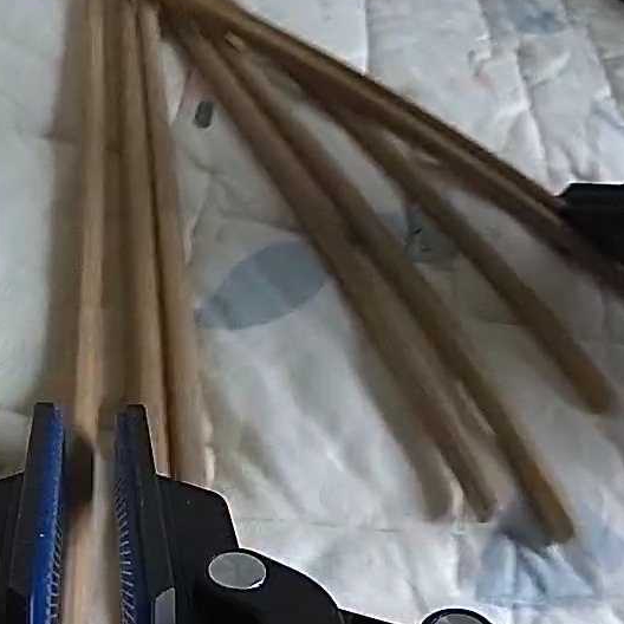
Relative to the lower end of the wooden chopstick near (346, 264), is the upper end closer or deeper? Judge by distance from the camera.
deeper
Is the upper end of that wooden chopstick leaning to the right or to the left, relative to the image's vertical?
left
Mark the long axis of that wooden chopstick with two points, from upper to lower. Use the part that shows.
(182, 22) and (489, 516)
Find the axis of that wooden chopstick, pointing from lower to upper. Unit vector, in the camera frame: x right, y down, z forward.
[-0.47, -0.80, 0.37]
